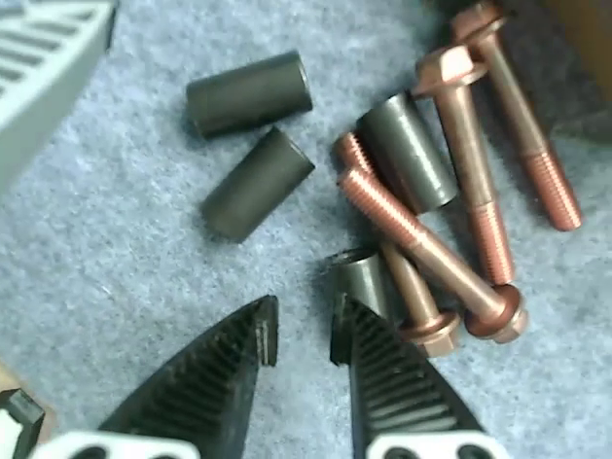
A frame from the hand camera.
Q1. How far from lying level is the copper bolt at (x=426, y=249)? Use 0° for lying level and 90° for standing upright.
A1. 4 deg

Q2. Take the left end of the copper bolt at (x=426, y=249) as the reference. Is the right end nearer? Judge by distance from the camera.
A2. no

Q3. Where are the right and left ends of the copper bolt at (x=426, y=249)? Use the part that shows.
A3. (x=519, y=335) and (x=344, y=173)

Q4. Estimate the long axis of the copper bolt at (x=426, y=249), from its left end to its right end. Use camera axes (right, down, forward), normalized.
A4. (0.74, 0.65, 0.17)

